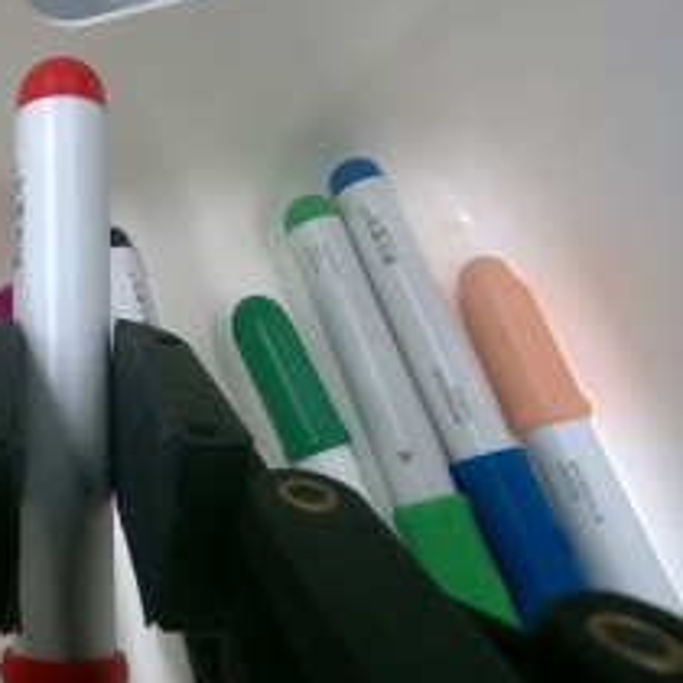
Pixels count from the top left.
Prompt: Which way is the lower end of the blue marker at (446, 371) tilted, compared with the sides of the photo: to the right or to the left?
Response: To the right

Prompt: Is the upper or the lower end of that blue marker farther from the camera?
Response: The upper end

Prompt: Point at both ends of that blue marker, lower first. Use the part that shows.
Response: (565, 617) and (345, 163)

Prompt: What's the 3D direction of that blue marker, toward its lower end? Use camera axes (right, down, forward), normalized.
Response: [0.35, 0.91, -0.21]

